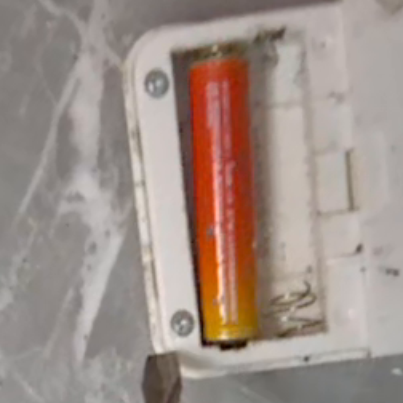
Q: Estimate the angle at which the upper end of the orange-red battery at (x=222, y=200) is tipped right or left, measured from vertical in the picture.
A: 3° left
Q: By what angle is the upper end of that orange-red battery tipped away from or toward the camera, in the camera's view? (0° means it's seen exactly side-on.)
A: 6° away
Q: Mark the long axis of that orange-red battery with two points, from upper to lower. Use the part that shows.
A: (x=214, y=45) and (x=229, y=345)
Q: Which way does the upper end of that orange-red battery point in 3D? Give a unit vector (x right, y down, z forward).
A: (-0.06, -0.99, 0.11)
